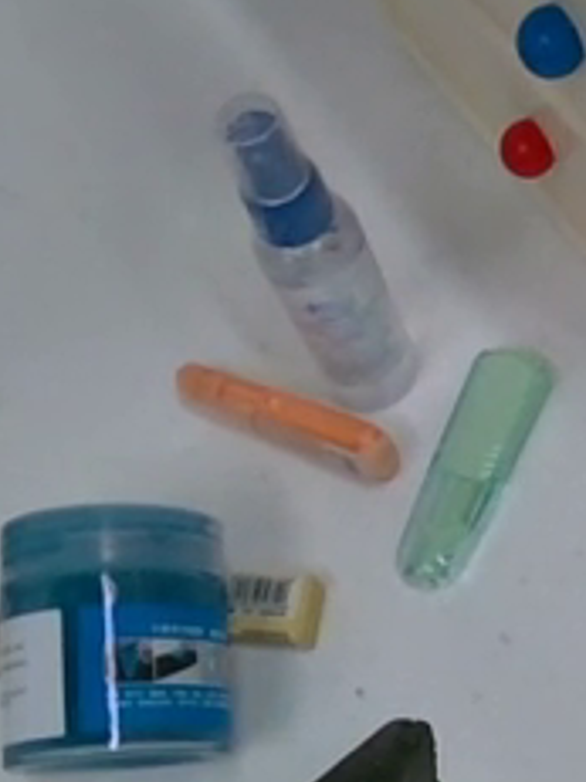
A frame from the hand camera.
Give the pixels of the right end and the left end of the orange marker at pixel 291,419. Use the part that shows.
403,458 and 175,380
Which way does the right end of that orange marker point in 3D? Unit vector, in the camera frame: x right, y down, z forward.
x=0.78, y=0.25, z=-0.57
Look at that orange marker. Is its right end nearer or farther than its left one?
Nearer.
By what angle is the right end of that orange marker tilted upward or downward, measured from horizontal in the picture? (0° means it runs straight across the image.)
19° down.
